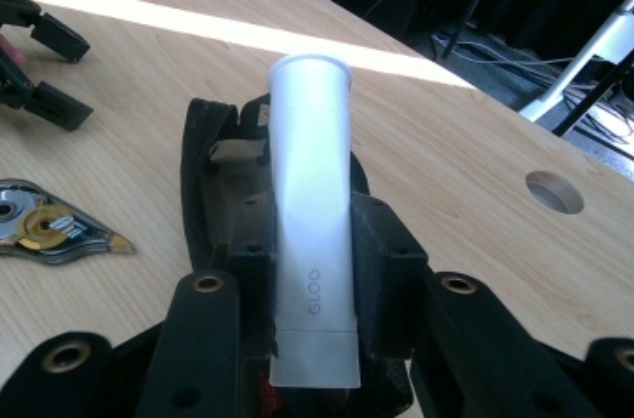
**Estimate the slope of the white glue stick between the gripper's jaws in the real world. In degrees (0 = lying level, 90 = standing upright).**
21°.

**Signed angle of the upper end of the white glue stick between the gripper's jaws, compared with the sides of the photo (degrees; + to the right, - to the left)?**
-1

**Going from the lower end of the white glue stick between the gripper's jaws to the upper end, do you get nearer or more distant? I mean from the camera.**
More distant.

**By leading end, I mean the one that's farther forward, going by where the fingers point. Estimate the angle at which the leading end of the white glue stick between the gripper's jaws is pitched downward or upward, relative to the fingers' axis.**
Upward by 56°.

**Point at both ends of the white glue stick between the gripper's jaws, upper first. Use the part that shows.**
(311, 55) and (315, 387)

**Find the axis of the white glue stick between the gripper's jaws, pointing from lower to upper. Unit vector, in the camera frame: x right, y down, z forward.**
(-0.02, -0.96, 0.29)

